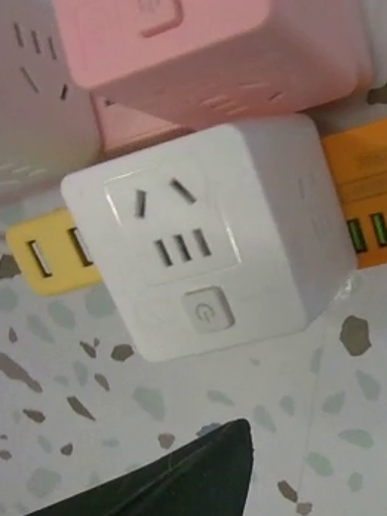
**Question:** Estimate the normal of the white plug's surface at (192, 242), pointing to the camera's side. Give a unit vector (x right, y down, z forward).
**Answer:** (-0.46, 0.25, -0.85)

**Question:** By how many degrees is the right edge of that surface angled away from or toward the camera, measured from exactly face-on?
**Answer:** 29° toward the camera

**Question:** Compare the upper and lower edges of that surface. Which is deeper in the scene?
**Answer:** the lower edge

